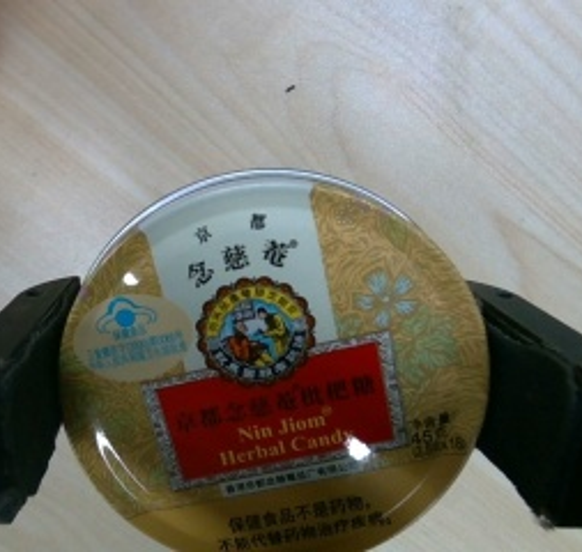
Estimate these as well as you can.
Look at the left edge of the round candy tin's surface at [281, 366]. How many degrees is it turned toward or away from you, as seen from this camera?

7 degrees toward

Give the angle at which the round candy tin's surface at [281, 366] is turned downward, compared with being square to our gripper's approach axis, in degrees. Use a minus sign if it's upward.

-5

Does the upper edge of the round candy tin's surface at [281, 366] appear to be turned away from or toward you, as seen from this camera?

toward

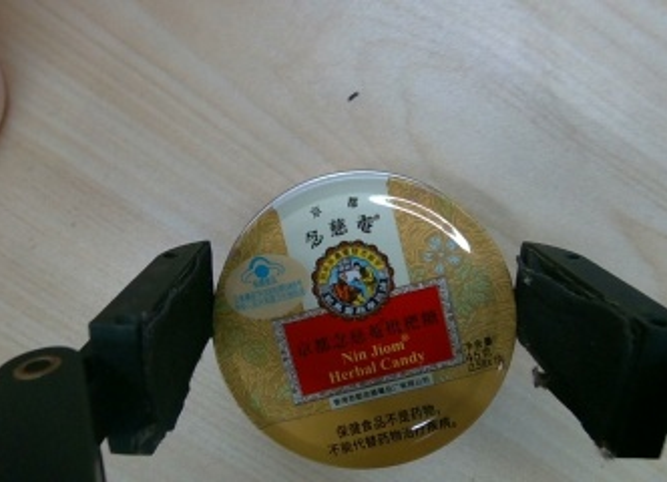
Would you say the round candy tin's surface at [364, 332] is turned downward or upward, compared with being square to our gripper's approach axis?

up

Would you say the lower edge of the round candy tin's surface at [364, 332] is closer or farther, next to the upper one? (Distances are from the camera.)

farther

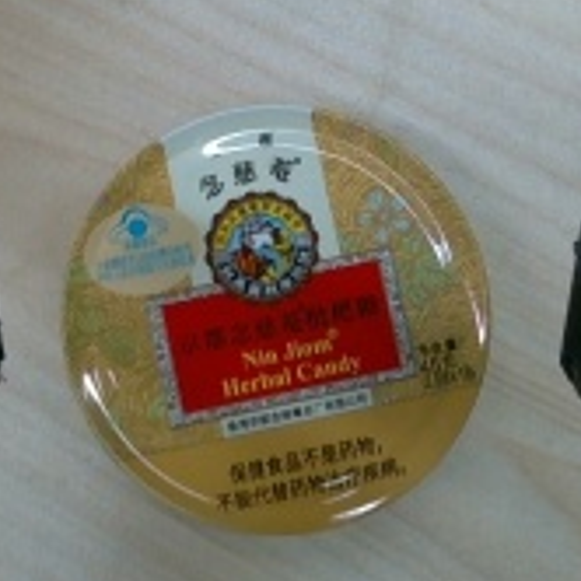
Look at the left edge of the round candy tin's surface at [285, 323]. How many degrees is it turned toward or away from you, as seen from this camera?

5 degrees toward

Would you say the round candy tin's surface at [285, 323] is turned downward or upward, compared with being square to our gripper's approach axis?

up

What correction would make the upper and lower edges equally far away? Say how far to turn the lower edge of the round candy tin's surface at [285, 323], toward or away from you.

turn it 6 degrees toward me

